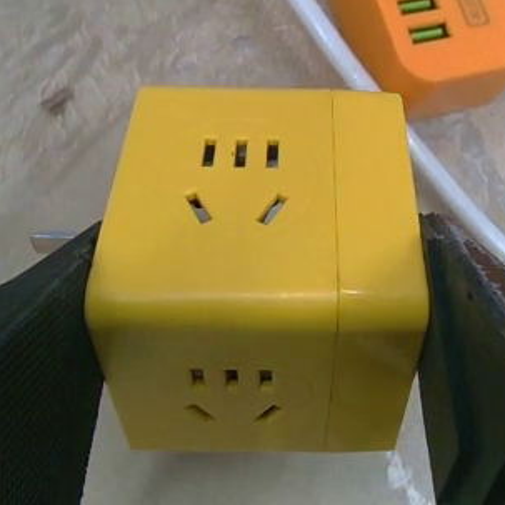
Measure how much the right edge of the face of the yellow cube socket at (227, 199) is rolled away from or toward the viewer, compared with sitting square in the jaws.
away from the viewer by 3 deg
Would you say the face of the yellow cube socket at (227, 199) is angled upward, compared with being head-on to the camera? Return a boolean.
true
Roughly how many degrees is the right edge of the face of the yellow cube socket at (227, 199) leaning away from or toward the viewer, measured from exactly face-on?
toward the viewer by 2 deg
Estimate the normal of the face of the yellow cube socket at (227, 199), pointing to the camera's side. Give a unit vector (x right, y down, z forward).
x=0.00, y=-0.58, z=-0.81
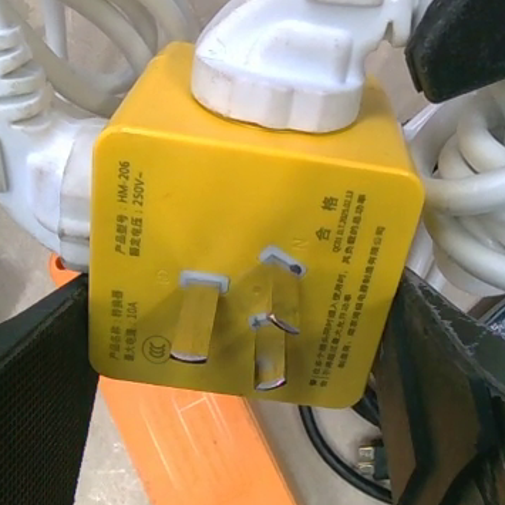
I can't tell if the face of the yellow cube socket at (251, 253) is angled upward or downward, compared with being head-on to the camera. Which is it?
downward
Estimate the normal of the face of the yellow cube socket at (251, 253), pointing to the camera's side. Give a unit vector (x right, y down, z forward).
x=-0.05, y=0.56, z=-0.83
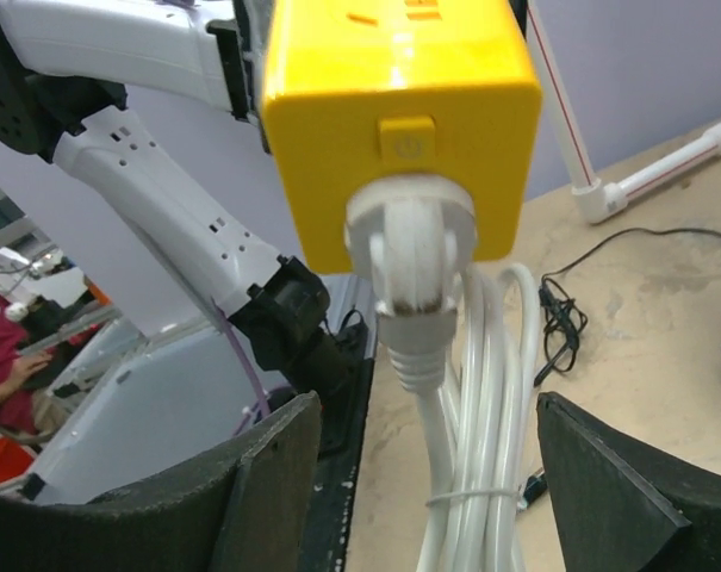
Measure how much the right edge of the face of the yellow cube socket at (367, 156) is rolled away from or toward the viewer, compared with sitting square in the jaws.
away from the viewer by 7 deg
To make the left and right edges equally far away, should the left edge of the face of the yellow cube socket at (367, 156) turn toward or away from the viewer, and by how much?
turn it away from the viewer by 3 deg
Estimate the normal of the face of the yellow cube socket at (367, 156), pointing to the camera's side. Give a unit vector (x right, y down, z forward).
x=0.04, y=0.80, z=-0.60
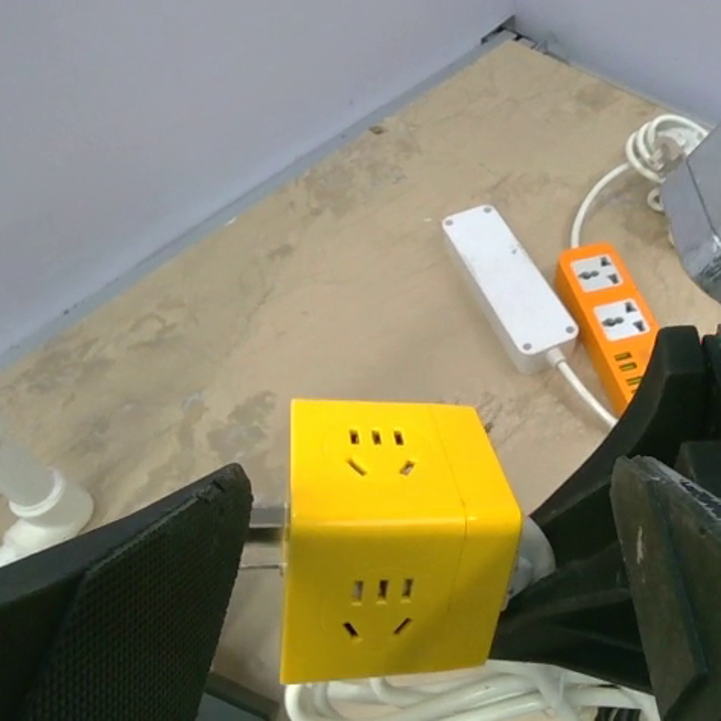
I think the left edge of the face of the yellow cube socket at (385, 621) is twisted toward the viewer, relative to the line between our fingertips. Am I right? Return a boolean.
true
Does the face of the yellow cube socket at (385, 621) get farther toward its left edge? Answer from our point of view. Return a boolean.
false
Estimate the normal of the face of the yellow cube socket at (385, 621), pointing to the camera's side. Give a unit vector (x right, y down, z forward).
x=0.09, y=0.48, z=-0.87
